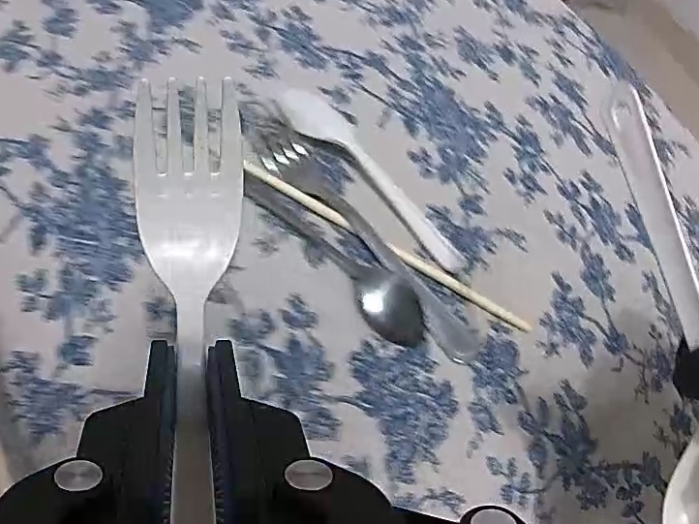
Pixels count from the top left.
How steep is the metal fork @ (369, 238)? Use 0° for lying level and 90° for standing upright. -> 0 deg
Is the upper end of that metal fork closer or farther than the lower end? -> Farther
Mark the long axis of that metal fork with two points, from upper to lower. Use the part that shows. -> (257, 124) and (476, 354)
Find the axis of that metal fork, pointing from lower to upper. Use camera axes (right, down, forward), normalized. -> x=-0.66, y=-0.71, z=0.24
